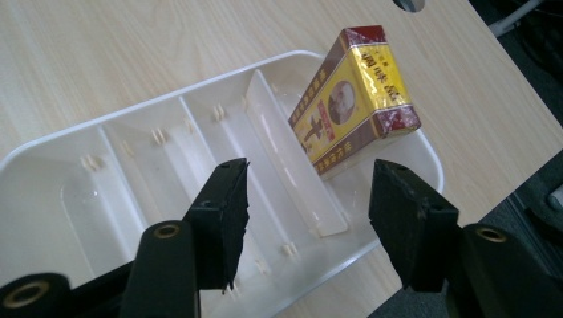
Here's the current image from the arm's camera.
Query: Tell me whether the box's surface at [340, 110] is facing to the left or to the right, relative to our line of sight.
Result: to the left
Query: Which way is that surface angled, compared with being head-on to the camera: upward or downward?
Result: downward
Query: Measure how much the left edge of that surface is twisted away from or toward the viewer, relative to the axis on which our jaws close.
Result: away from the viewer by 69°
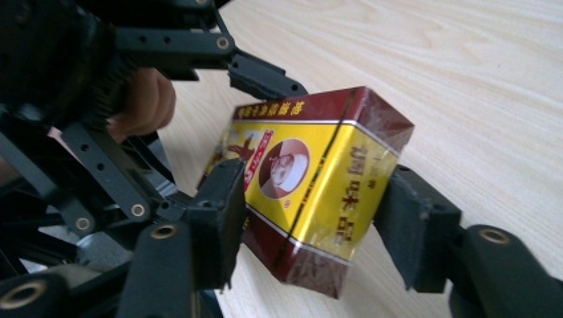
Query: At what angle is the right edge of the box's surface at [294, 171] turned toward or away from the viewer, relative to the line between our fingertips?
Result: toward the viewer by 50°
